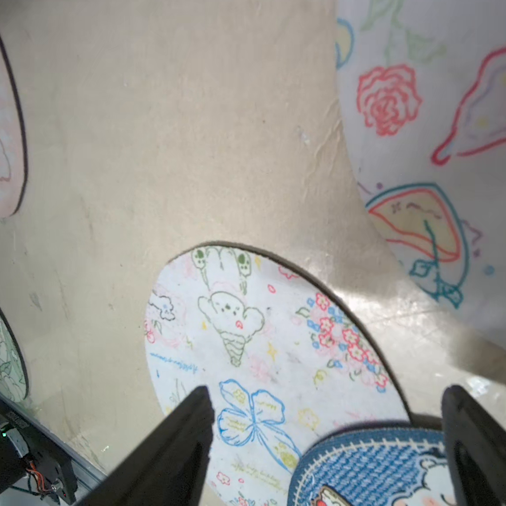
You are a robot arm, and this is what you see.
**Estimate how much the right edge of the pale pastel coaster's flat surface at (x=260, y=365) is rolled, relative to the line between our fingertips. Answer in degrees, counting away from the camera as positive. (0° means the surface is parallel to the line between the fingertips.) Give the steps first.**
Normal (right, down, forward): [-0.61, 0.32, -0.72]
Line between the fingertips: [0.97, 0.01, -0.25]
Result: -24

